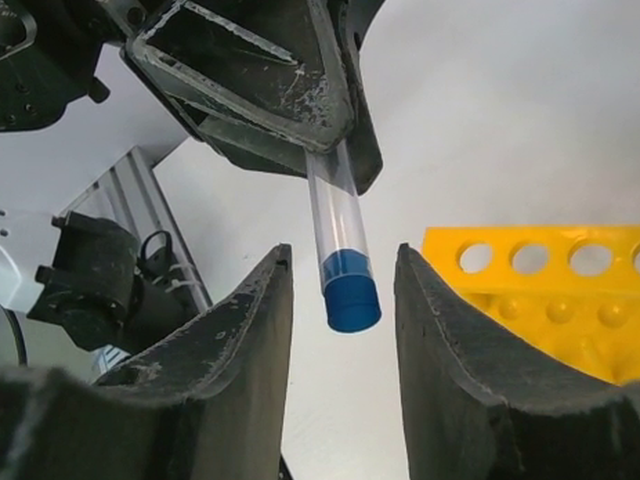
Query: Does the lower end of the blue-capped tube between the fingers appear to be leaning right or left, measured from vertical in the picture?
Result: Right.
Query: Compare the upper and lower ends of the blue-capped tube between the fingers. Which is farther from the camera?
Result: Upper.
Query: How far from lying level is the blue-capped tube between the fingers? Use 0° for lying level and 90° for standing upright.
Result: 4°.
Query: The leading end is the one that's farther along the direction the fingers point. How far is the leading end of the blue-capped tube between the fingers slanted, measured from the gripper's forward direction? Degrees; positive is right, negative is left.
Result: -8
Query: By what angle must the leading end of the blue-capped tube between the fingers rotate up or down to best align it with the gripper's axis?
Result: Turn it 7° up.
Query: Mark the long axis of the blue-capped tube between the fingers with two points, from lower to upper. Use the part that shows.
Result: (357, 331) and (324, 145)
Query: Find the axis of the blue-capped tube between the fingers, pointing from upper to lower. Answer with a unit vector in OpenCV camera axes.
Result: [0.11, 0.74, -0.66]
